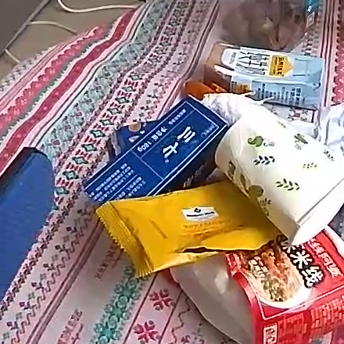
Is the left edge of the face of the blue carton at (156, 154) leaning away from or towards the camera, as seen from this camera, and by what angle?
away by 2°
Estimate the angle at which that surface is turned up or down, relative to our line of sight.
up by 27°
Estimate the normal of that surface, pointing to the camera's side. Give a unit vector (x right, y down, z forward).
[-0.01, -0.41, -0.91]
